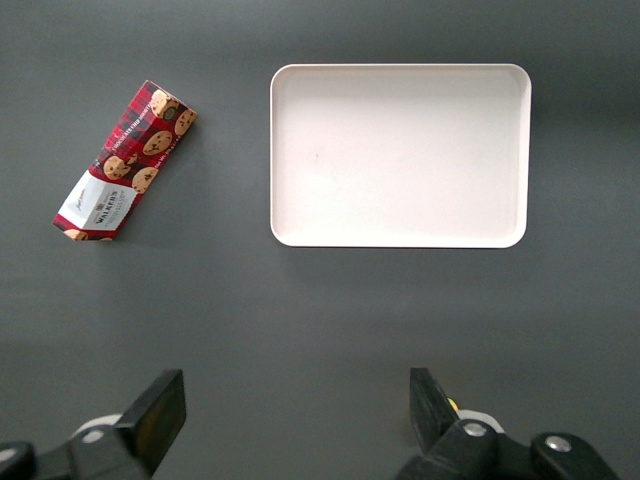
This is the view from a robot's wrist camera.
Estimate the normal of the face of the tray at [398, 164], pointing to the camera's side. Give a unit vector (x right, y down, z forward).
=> (-0.05, 0.02, -1.00)
